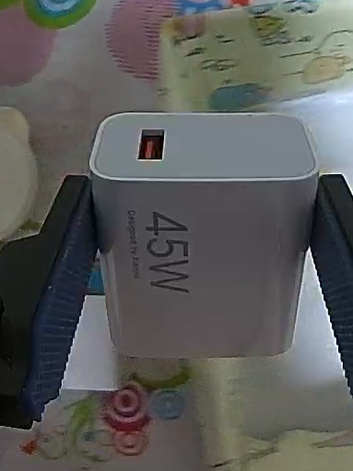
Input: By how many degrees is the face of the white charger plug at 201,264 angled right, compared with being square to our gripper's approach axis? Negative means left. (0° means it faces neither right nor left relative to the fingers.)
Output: -1
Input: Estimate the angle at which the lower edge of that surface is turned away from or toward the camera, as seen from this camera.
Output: 40° away from the camera
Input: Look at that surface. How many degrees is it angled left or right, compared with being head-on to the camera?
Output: 2° left
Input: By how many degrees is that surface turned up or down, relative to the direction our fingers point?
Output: 3° down
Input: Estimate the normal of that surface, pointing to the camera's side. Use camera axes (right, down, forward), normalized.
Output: [-0.06, 0.61, -0.79]
